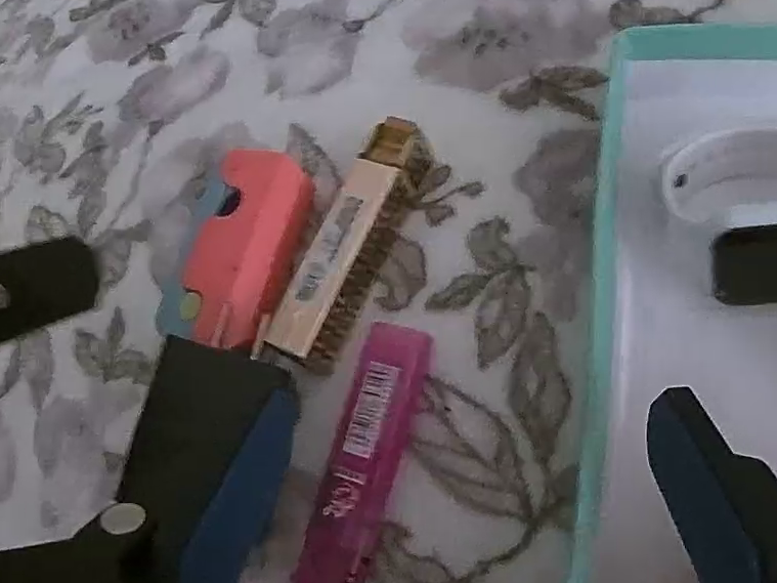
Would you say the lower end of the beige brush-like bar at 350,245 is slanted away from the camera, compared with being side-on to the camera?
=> no
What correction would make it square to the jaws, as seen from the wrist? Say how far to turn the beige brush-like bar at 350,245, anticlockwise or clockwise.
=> turn it anticlockwise by 27°
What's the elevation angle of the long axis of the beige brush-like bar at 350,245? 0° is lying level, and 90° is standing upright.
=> 1°
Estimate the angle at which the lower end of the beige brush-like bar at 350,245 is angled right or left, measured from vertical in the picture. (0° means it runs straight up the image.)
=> left by 26°
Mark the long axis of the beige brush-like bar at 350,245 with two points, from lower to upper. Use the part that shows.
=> 291,368 and 412,123
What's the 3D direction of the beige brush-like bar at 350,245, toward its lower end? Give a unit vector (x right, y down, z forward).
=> x=-0.41, y=0.89, z=-0.22
